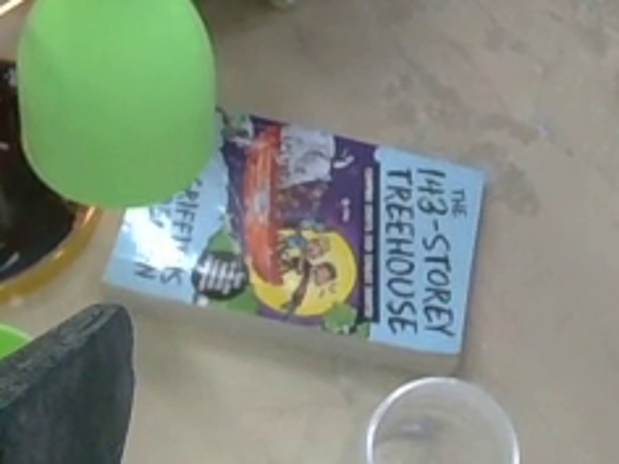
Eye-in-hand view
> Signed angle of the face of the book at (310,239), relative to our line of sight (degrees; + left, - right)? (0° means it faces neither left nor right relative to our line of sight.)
-6
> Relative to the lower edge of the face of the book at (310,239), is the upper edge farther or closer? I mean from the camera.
farther
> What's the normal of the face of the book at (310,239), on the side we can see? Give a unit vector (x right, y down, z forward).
x=0.09, y=-0.49, z=-0.87
